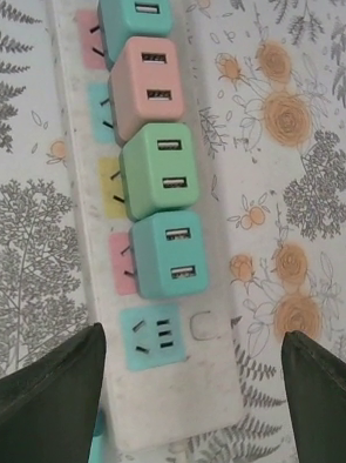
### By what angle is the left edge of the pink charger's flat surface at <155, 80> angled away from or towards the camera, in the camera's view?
21 deg towards

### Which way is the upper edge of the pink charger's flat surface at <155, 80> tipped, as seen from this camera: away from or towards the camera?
Away

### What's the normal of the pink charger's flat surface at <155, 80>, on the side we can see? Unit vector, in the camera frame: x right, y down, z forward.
(0.36, -0.16, -0.92)

